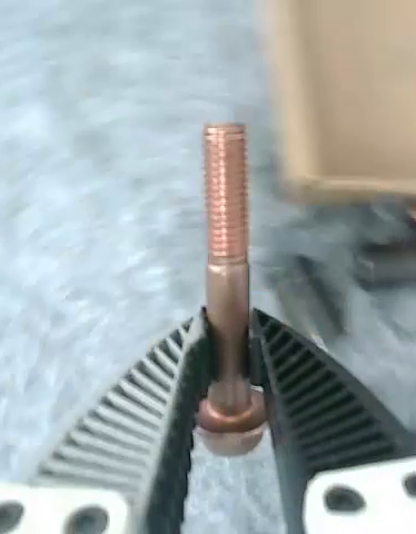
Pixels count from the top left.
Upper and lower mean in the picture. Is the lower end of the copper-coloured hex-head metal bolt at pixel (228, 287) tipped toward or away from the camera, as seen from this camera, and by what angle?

15° away.

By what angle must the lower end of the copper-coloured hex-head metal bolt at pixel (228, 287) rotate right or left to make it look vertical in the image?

Turn it 2° left.

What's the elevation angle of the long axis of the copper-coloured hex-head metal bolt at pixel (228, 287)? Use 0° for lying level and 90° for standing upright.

11°.

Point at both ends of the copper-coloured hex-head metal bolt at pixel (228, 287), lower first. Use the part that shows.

(234, 455) and (223, 124)

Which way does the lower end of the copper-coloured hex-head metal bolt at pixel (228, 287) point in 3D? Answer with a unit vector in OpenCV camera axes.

(0.04, 0.98, 0.20)

